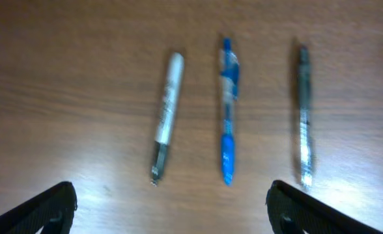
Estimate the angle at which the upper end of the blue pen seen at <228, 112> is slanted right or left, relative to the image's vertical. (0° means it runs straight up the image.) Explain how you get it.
Ends: upper <230, 38>; lower <225, 185>
Result: 2° right.

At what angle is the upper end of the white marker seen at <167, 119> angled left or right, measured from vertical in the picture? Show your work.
Ends: upper <178, 53>; lower <155, 185>
Result: 10° right.

